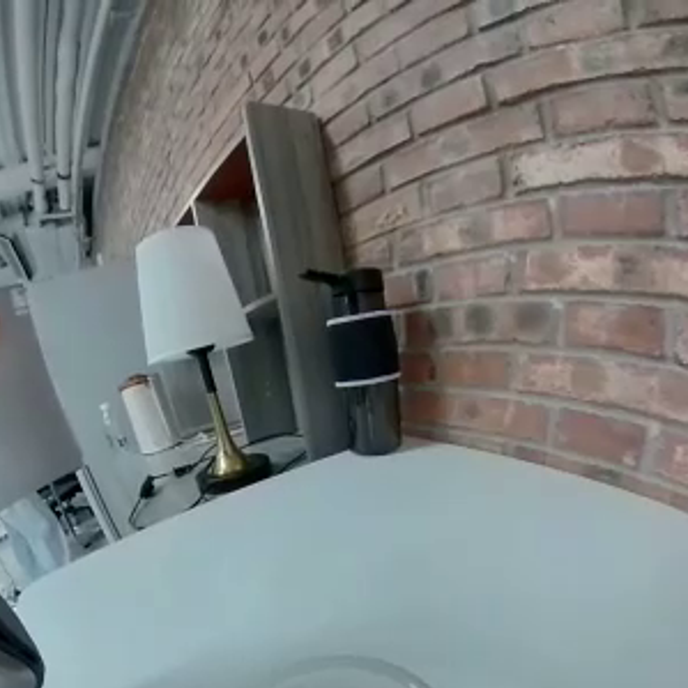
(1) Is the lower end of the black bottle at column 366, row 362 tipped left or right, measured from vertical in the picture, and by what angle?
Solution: Right by 9 degrees
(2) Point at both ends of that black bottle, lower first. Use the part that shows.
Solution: column 378, row 453 and column 350, row 264
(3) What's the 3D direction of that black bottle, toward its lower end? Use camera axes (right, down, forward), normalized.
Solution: (0.17, 0.99, -0.02)
